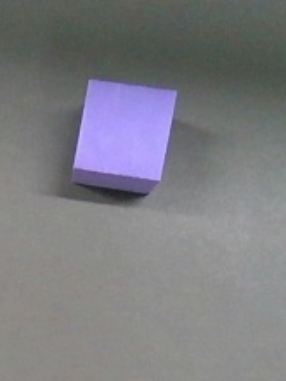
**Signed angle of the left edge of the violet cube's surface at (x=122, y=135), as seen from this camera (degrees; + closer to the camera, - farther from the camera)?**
4

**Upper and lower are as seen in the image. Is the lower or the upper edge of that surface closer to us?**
Lower.

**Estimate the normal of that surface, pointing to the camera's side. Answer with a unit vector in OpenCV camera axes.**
x=0.10, y=-0.18, z=-0.98

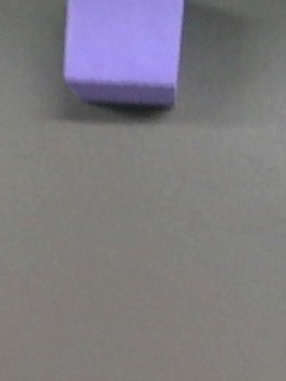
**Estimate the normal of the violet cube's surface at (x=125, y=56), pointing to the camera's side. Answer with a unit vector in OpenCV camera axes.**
x=-0.05, y=-0.05, z=-1.00

